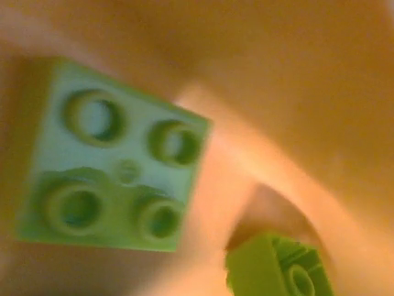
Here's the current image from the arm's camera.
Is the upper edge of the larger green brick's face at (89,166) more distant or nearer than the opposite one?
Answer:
nearer
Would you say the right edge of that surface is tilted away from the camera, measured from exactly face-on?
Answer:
yes
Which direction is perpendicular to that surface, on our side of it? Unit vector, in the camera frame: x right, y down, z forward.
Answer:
[0.47, 0.14, -0.87]
